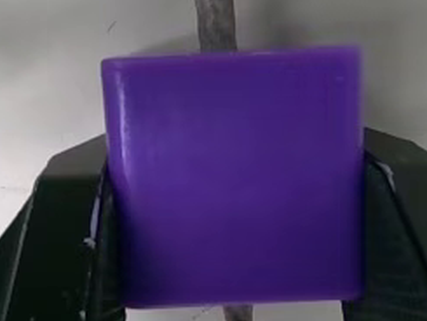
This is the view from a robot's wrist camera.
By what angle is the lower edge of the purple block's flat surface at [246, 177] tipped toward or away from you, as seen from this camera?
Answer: Away by 9 degrees
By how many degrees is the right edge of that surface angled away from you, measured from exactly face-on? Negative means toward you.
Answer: 6
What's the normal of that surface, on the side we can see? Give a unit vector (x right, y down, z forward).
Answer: (0.06, 0.12, -0.99)
